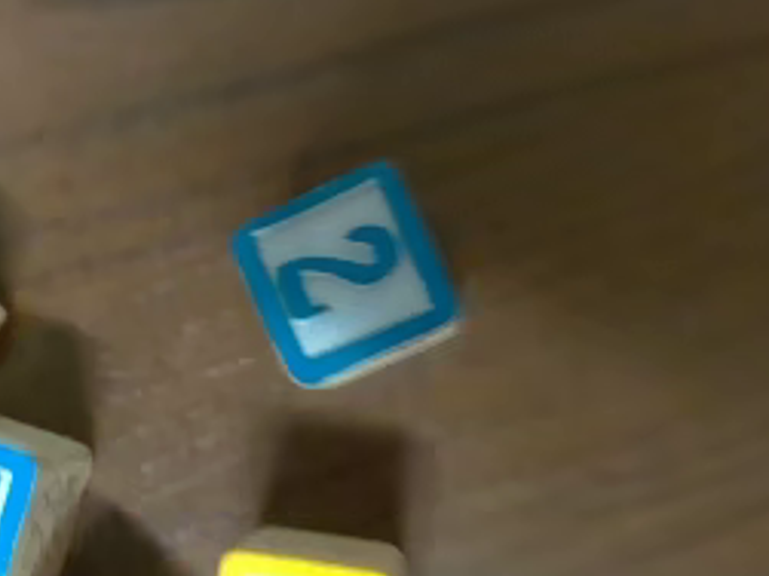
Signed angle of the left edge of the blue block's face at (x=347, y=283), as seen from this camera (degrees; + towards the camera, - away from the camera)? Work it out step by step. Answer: Normal (right, down, forward): [-0.06, -0.11, -0.99]
Result: -6
